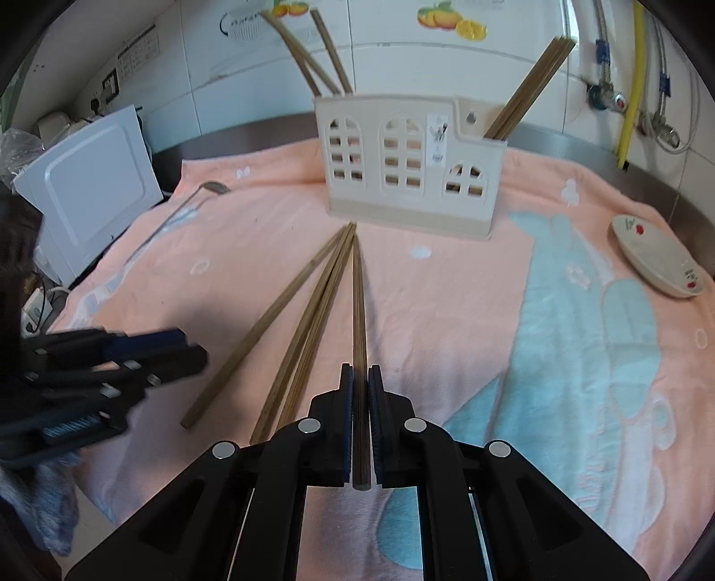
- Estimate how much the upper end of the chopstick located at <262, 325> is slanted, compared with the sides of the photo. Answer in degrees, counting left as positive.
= -39
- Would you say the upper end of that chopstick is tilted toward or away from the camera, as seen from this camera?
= away
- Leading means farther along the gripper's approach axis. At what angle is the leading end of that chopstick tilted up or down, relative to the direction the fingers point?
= up by 33°
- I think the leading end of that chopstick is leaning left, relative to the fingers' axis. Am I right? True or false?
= false
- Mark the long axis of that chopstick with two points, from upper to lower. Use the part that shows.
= <347, 227> and <185, 428>
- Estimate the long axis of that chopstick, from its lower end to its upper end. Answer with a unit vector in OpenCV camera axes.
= x=0.41, y=-0.64, z=0.65
